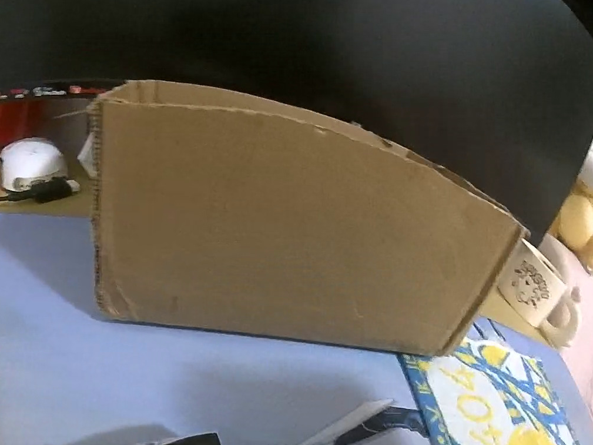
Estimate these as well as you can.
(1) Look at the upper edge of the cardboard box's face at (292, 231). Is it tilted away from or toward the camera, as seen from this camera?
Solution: toward
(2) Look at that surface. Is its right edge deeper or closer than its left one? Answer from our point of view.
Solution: deeper
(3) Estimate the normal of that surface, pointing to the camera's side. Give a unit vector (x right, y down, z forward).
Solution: x=0.23, y=0.46, z=-0.86
